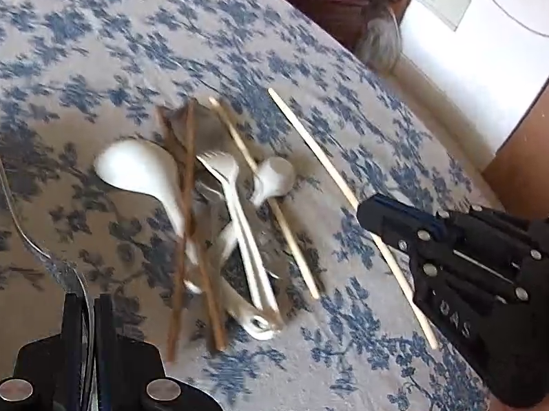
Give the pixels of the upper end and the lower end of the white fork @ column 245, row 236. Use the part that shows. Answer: column 217, row 147 and column 269, row 327
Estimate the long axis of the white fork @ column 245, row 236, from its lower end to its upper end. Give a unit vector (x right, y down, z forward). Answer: x=-0.31, y=-0.88, z=0.36
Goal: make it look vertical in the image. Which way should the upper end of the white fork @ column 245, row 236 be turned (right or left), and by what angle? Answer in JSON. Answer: {"turn": "right", "degrees": 16}
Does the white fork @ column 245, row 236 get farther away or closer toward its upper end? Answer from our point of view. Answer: Farther away.
